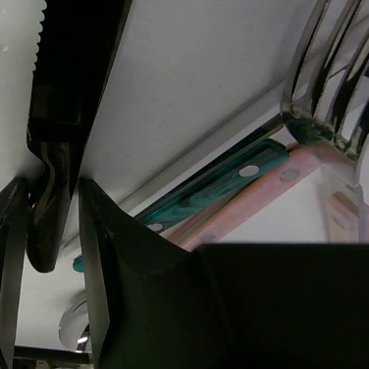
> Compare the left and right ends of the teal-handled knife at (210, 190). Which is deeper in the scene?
The left end
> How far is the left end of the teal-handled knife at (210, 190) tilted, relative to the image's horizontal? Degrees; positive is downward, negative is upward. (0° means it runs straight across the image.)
30
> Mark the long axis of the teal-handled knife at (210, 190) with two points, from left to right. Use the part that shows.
(143, 229) and (284, 146)
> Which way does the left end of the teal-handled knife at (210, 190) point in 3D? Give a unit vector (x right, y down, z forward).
(-0.71, 0.48, 0.51)
